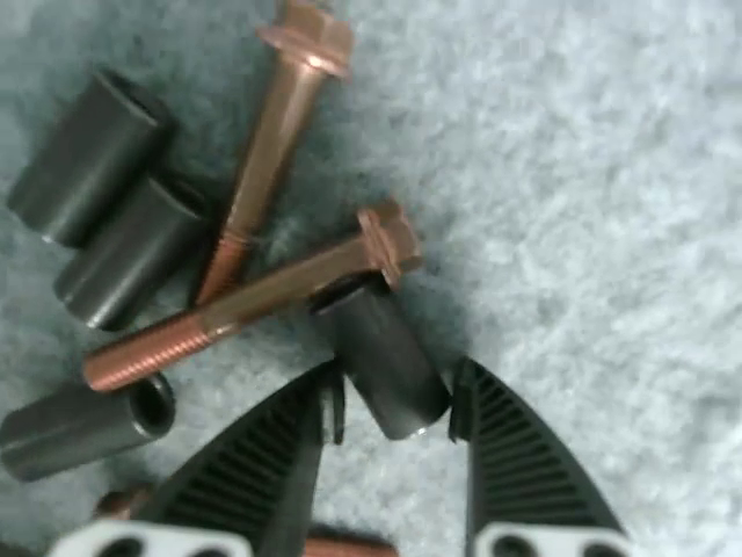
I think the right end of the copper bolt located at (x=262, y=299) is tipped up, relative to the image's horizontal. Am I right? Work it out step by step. Ends: right (x=413, y=231); left (x=85, y=379)
Result: Yes
